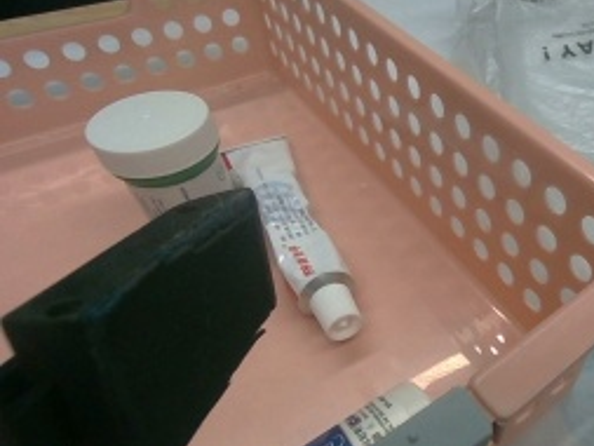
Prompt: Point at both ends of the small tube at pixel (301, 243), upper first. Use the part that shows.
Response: (253, 141) and (347, 338)

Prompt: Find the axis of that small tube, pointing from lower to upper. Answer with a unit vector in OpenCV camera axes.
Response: [-0.27, -0.60, 0.75]

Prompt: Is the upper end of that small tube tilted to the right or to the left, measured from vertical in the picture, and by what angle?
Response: 25 degrees to the left

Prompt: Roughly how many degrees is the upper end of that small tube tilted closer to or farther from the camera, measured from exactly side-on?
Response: 49 degrees farther from the camera

